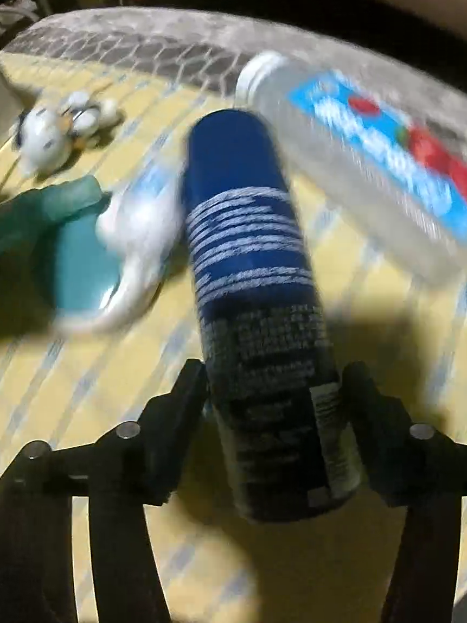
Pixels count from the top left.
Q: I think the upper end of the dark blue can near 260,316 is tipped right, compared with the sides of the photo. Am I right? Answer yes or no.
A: no
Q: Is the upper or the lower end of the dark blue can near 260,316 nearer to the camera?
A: the lower end
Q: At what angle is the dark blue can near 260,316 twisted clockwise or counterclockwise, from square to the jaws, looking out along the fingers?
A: counterclockwise by 15 degrees
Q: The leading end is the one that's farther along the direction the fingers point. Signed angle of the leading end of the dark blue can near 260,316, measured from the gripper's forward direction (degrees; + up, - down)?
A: 50
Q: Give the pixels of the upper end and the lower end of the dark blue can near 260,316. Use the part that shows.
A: 221,110 and 303,519
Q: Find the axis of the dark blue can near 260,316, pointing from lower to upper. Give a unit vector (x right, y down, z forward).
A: (-0.15, -0.92, 0.35)
